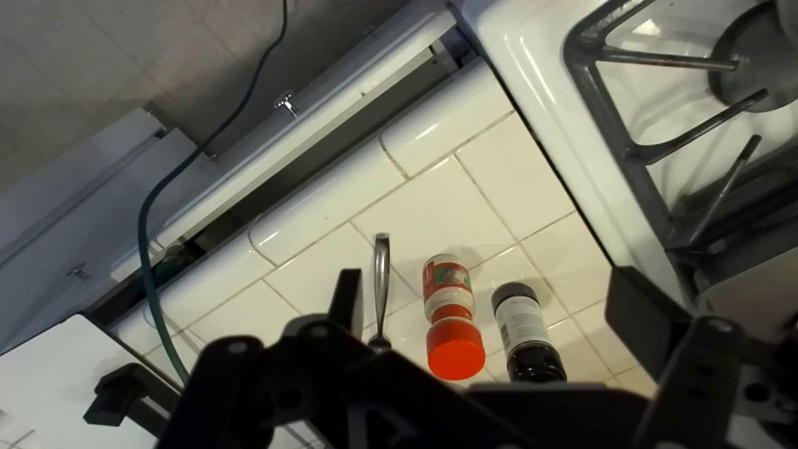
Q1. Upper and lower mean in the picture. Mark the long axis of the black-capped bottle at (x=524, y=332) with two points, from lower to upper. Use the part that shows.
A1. (x=538, y=387) and (x=511, y=281)

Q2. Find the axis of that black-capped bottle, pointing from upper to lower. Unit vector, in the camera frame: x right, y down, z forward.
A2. (-0.05, 0.52, -0.85)

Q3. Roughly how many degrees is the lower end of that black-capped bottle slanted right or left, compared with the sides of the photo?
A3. Right by 14°.

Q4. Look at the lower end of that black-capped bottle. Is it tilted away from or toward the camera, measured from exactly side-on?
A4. Toward the camera.

